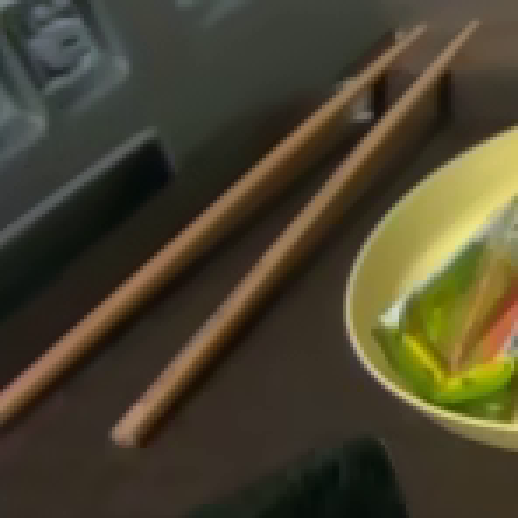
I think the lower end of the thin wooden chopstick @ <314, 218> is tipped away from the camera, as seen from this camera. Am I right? No
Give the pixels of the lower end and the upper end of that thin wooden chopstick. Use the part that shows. <123, 446> and <478, 23>
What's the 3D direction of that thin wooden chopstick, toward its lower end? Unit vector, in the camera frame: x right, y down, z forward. (-0.48, 0.64, -0.60)
